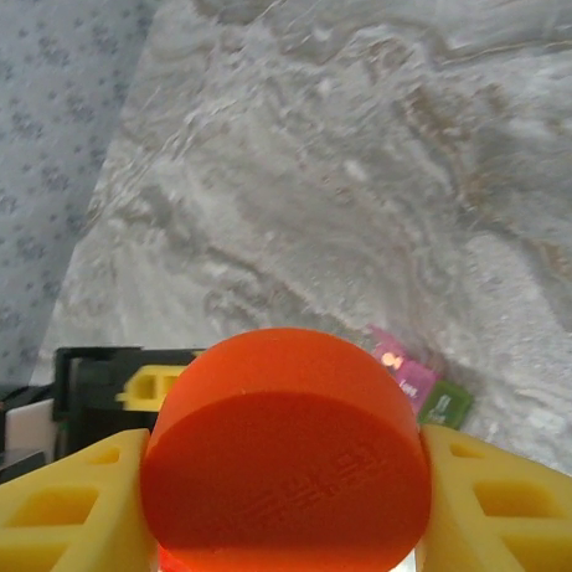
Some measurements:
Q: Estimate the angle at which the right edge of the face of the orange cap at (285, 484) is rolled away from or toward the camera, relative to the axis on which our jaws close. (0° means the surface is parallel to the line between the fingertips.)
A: Toward the camera by 1 degree
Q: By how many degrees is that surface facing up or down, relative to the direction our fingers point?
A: Up by 6 degrees
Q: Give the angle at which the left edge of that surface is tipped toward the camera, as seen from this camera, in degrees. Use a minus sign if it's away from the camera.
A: 0
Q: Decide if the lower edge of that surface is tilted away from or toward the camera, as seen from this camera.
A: Away from the camera
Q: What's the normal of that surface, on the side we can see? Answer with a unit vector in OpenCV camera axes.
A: x=0.00, y=0.36, z=-0.93
